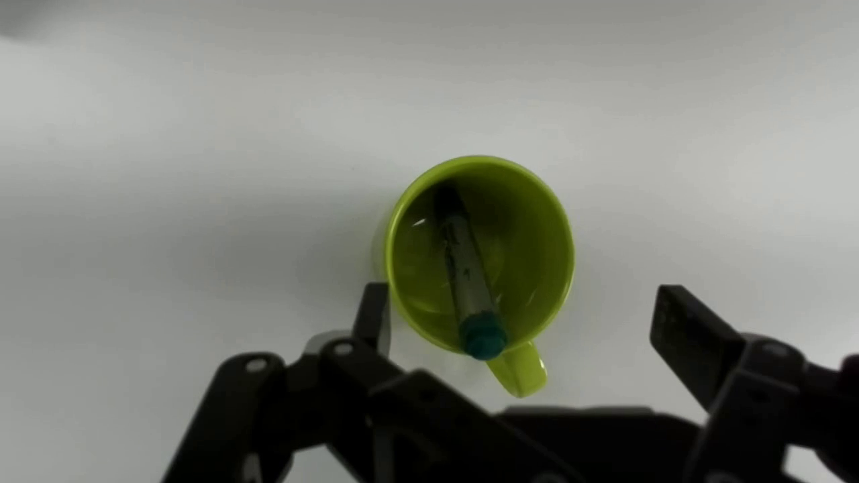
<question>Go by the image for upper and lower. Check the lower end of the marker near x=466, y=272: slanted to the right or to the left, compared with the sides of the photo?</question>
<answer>To the right</answer>
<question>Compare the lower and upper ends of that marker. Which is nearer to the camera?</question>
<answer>The lower end</answer>
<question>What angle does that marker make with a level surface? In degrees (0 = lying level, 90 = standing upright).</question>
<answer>53°</answer>
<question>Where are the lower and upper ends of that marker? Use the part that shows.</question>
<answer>x=490, y=360 and x=444, y=186</answer>
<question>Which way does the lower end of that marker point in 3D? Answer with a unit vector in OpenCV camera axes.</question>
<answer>(0.11, 0.59, -0.80)</answer>
